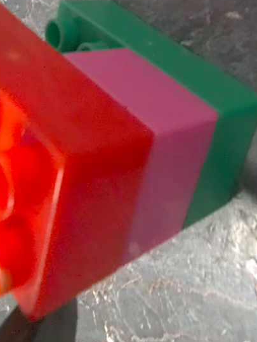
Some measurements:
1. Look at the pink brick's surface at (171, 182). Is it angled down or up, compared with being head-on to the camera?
down
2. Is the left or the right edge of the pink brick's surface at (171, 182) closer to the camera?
left
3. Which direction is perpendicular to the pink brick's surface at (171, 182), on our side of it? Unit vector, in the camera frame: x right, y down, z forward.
[0.63, 0.56, -0.54]
